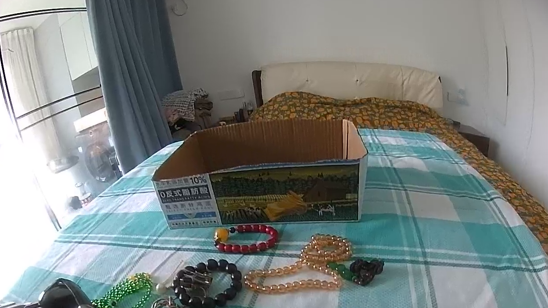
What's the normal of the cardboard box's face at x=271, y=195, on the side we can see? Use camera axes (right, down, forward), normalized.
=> (-0.08, 0.35, -0.93)
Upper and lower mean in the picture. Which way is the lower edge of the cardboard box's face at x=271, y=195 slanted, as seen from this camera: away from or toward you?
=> Away
